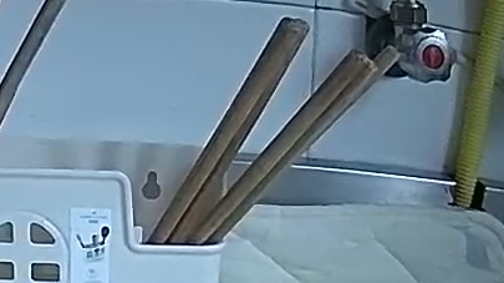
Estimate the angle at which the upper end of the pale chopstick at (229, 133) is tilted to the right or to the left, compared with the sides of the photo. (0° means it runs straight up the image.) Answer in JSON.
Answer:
{"direction": "right", "degrees": 32}
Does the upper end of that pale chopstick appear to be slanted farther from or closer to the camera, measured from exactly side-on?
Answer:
Closer.
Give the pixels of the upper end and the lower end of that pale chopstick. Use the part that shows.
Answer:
(301, 19) and (156, 246)
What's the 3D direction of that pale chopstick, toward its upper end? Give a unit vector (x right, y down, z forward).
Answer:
(0.48, -0.70, -0.53)
